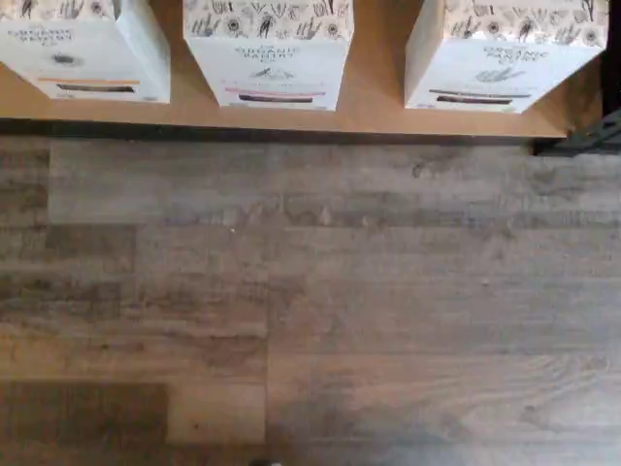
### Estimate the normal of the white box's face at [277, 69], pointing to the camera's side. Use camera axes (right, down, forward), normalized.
x=-0.01, y=1.00, z=-0.08

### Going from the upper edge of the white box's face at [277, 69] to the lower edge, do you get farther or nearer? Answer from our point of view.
Farther

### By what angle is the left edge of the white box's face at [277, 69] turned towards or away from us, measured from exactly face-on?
Away by 4°

